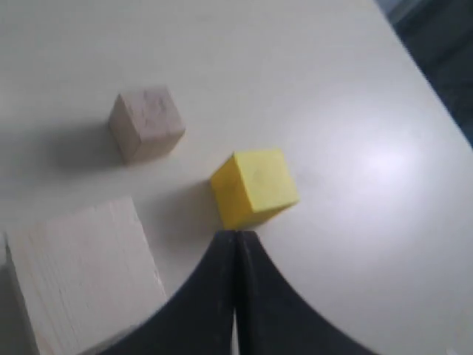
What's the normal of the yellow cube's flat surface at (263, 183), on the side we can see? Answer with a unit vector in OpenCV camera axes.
(0.49, -0.37, -0.79)

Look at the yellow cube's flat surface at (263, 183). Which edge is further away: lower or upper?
The upper edge.

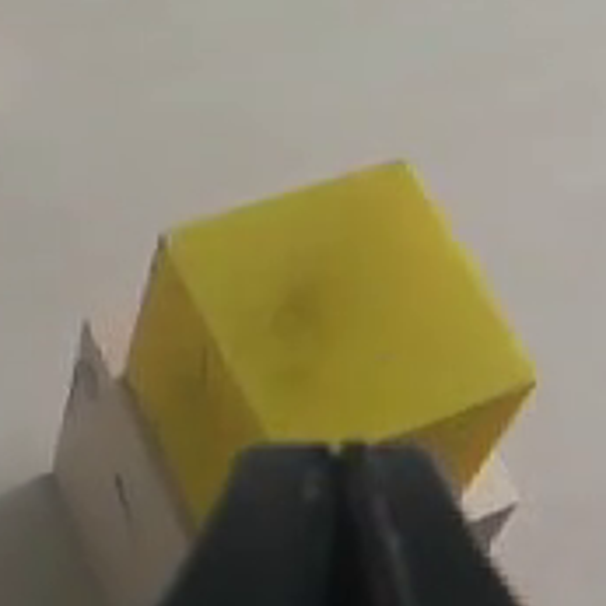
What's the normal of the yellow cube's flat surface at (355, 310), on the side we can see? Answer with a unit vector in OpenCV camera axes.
(0.20, -0.54, -0.82)

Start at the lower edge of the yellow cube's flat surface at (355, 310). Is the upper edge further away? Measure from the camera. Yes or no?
Yes.

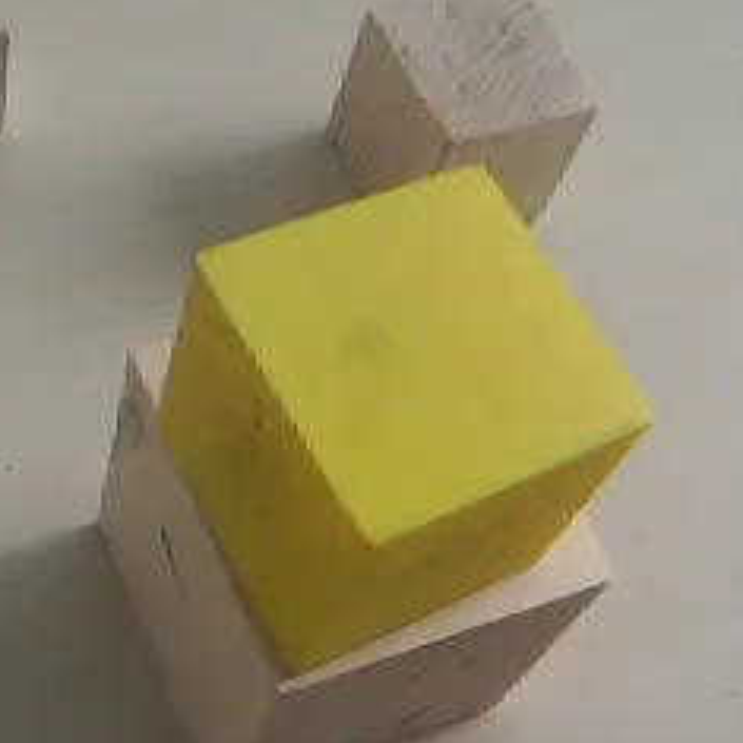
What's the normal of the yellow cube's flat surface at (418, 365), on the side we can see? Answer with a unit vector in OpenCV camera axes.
(0.22, -0.56, -0.80)

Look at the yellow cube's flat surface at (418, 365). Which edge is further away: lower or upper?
The upper edge.

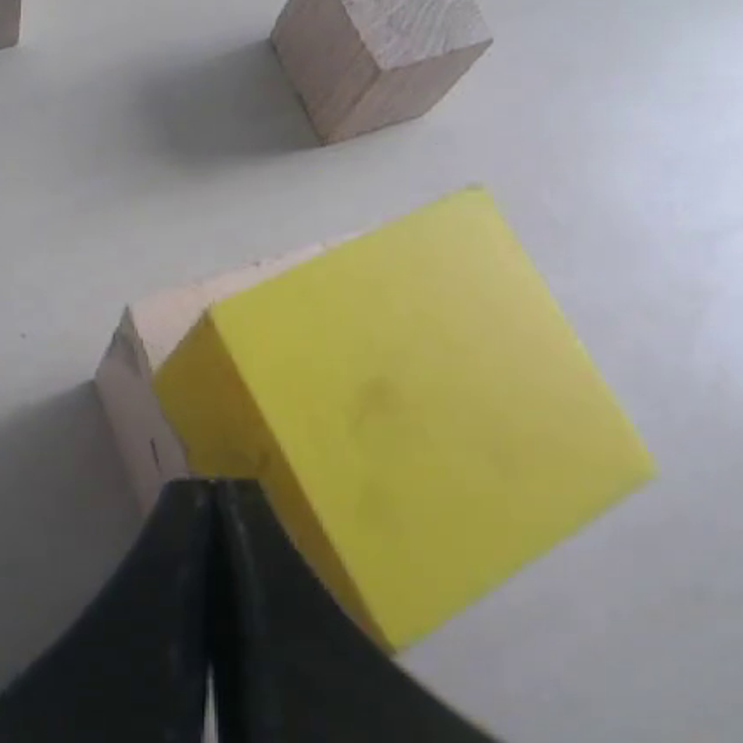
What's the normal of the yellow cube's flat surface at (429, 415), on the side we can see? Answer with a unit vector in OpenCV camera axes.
(0.38, -0.26, -0.89)

